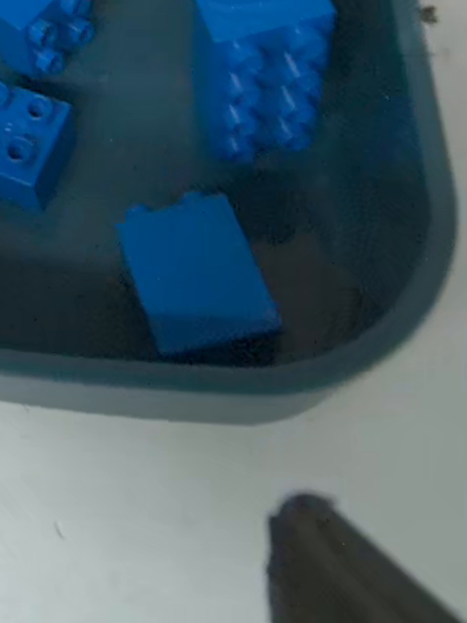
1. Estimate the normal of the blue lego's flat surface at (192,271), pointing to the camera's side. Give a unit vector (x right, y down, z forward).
[0.03, -0.37, -0.93]
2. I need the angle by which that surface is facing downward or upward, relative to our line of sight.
up by 24°
